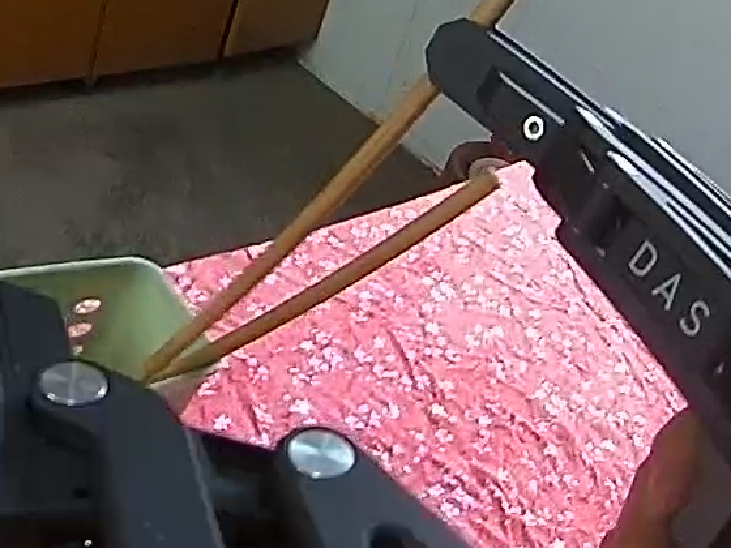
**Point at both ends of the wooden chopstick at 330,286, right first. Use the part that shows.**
496,175 and 154,381

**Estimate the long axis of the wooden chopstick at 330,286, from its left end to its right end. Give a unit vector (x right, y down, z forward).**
x=0.81, y=-0.46, z=-0.38

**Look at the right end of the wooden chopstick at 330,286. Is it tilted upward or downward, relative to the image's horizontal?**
up

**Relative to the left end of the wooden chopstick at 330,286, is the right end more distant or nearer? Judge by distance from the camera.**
nearer

